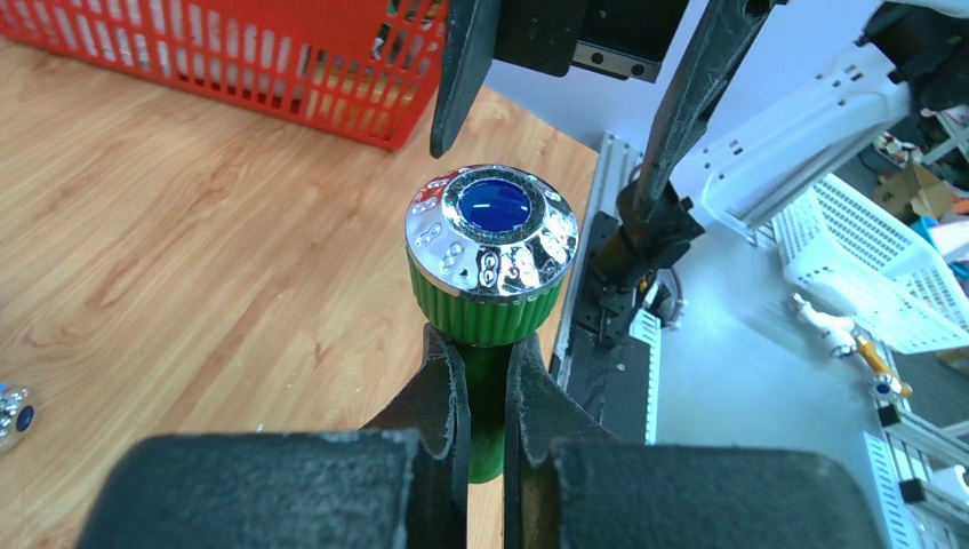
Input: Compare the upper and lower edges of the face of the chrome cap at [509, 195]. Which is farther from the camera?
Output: the upper edge
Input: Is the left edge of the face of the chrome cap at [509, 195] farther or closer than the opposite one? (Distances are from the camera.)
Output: closer
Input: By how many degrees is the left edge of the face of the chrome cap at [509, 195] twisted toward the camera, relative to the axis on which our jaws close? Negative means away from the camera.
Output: 5
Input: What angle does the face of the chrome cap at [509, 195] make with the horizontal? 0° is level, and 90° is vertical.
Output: 20°
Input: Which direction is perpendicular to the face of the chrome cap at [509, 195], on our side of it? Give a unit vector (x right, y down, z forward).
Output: [0.09, -0.46, -0.88]
